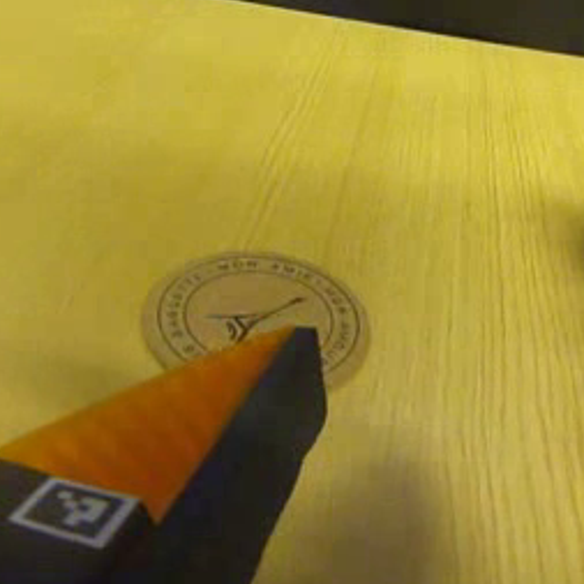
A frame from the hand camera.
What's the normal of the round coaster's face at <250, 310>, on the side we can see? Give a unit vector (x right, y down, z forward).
x=0.06, y=-0.69, z=-0.72
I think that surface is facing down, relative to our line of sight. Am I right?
no
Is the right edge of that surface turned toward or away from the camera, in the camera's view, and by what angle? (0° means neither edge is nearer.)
away by 2 deg
